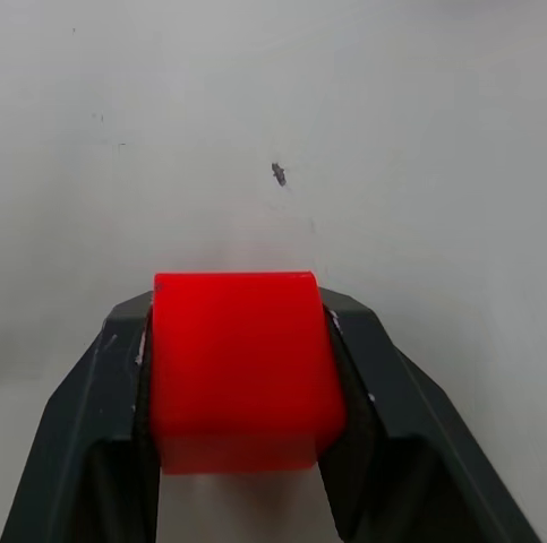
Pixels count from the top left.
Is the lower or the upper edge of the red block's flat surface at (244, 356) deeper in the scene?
upper
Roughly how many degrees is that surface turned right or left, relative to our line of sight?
5° right
